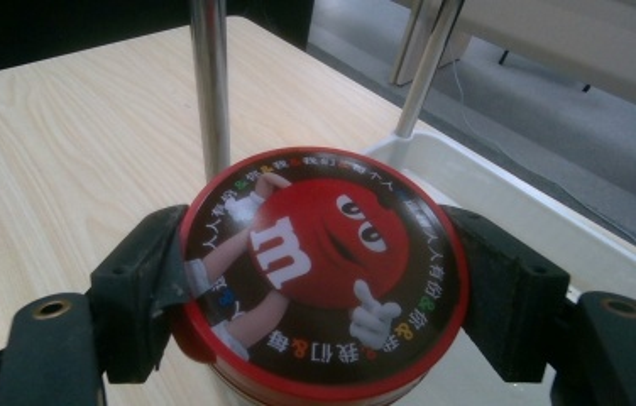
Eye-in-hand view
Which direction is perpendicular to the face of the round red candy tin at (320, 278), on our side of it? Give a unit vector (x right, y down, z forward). [0.16, -0.58, -0.80]
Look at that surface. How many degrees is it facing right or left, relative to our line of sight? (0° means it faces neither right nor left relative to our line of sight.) 10 degrees right
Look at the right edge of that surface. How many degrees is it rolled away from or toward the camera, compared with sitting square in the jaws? 3 degrees away
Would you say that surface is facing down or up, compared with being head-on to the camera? up
